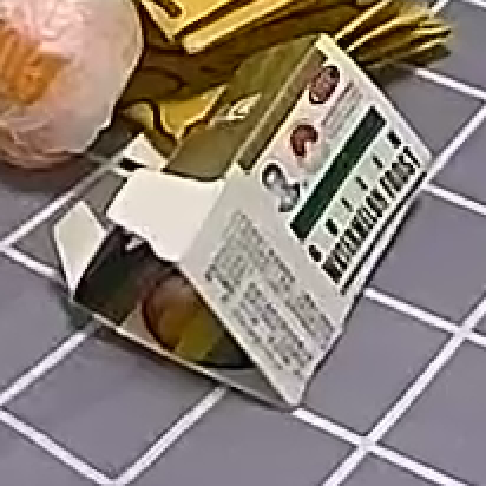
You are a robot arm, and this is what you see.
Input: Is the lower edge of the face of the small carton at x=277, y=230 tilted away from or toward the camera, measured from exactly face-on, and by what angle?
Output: Toward by 8°
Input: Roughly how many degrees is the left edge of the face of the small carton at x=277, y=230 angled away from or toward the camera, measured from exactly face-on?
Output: Toward by 48°
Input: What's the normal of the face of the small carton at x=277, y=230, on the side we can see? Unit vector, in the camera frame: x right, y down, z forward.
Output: (0.73, -0.09, -0.68)
